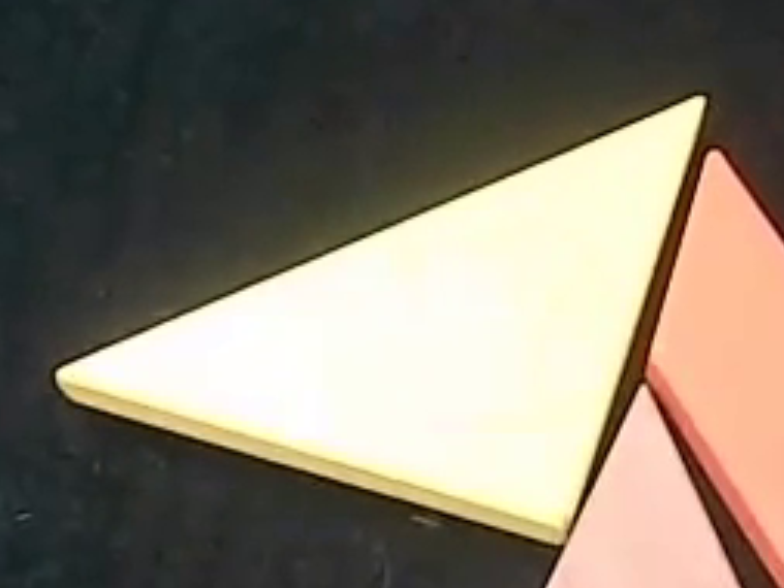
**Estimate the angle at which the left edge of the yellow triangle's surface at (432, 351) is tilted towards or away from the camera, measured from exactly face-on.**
Away by 4°.

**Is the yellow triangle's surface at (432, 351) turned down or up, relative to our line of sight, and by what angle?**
Up by 27°.

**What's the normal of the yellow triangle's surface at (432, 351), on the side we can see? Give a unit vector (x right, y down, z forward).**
[-0.09, -0.49, -0.87]

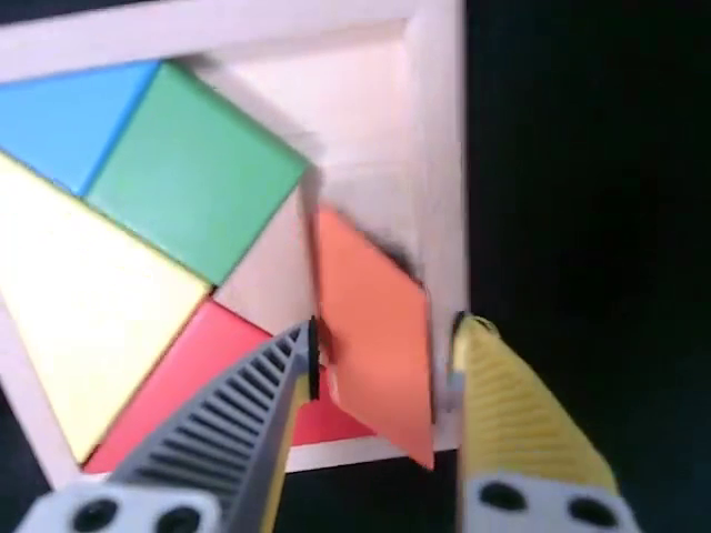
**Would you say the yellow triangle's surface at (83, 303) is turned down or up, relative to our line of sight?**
Down.

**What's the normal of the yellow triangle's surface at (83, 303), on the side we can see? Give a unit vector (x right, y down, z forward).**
[0.04, 0.38, -0.93]

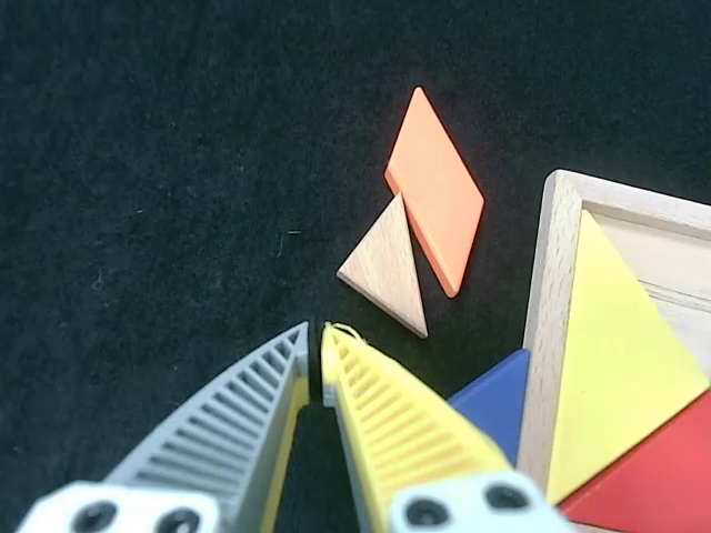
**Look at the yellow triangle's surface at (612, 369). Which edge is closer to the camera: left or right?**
Left.

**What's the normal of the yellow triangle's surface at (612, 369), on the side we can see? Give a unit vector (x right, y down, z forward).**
[0.09, -0.27, -0.96]

